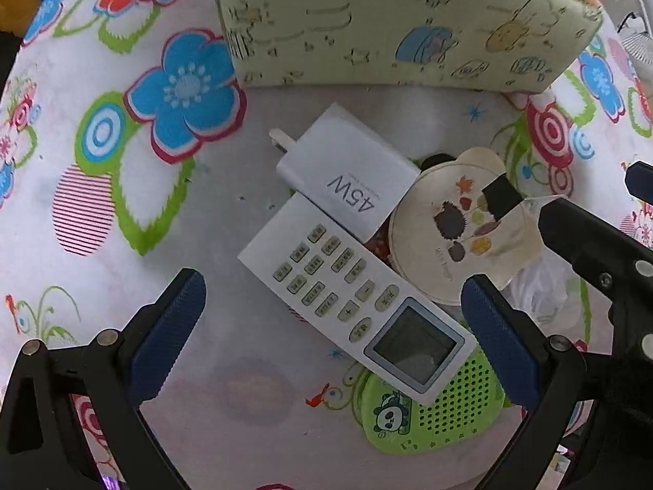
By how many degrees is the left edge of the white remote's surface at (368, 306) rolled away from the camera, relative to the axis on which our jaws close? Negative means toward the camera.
-2
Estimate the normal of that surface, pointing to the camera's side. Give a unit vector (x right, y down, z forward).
(0.04, -0.11, -0.99)
